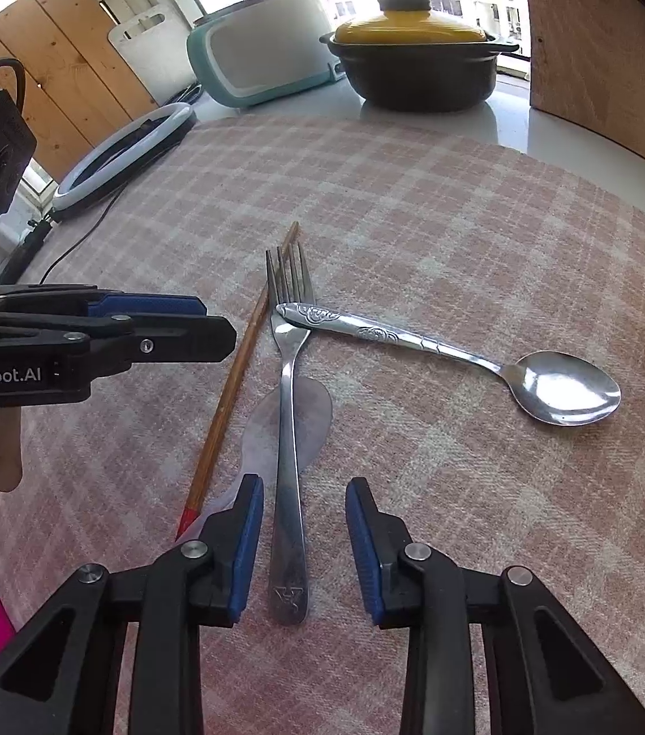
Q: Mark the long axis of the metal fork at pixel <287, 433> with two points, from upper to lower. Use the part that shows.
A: <288, 242> and <289, 624>
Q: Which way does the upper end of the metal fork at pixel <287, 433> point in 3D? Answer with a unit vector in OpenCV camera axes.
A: x=-0.04, y=-0.88, z=0.46
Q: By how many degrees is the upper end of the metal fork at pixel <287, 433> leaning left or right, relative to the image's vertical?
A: 0°
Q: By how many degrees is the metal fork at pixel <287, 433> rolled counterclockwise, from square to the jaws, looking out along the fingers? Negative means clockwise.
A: 1
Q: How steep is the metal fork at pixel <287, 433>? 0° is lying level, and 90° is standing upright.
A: 1°
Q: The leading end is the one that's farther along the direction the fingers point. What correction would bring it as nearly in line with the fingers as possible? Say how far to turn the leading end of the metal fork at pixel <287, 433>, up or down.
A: Turn it 52° down
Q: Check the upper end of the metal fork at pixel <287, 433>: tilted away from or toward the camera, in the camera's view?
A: Away
